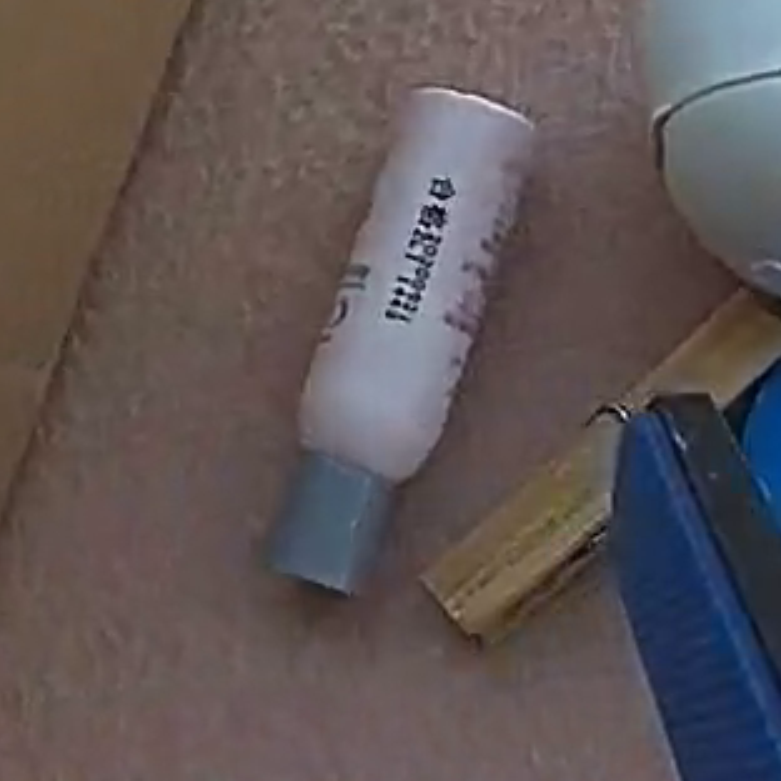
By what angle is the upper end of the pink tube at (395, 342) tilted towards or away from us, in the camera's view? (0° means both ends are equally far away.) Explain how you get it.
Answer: Ends: upper (474, 93); lower (312, 589)
Axis, lower to upper (right, down, forward): x=0.31, y=-0.95, z=0.02
Result: 3 degrees away from us
